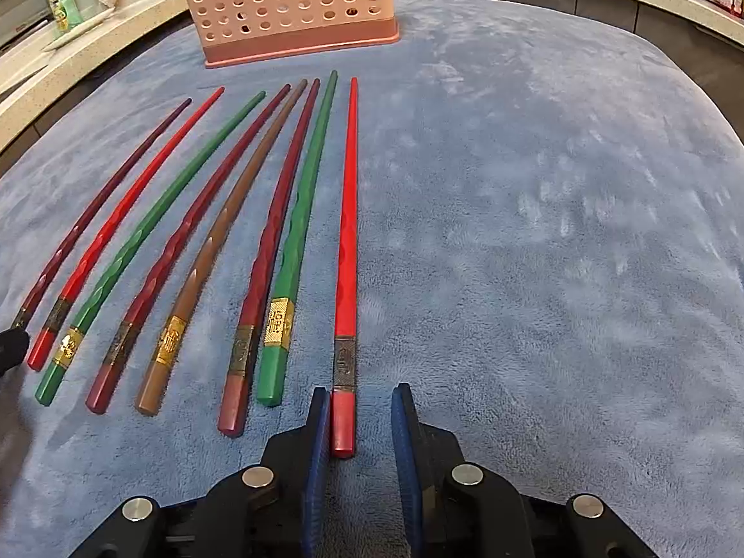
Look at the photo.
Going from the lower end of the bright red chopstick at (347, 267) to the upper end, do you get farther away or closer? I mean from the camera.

Farther away.

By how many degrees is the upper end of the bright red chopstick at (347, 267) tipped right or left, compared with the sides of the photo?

Right by 2°.

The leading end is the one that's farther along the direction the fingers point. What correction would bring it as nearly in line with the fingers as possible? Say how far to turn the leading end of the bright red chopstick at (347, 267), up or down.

Turn it down by 42°.

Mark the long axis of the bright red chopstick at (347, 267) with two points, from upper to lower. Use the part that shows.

(354, 77) and (342, 457)

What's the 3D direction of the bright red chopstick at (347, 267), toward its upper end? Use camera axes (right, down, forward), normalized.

[-0.01, -0.80, 0.60]

